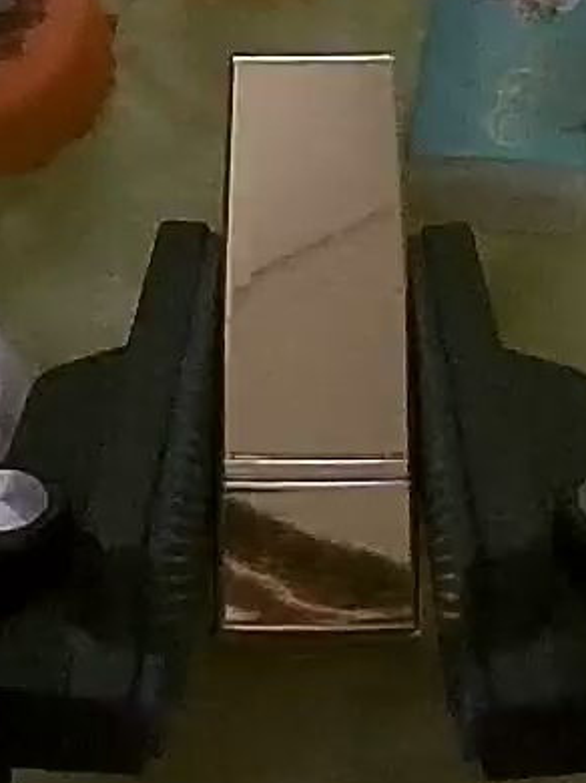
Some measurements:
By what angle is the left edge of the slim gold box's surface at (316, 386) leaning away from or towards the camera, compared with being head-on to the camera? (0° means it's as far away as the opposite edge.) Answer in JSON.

{"direction": "none", "degrees": 0}

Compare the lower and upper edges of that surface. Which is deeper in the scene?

Upper

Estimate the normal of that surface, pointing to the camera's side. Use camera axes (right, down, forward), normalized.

(-0.01, -0.36, -0.93)

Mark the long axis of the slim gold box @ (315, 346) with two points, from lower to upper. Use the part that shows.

(322, 634) and (309, 55)

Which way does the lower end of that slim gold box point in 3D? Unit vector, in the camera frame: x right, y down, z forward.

(0.01, 0.93, -0.37)

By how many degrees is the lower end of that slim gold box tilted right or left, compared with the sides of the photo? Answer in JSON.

{"direction": "right", "degrees": 1}

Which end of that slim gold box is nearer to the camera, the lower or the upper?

Lower

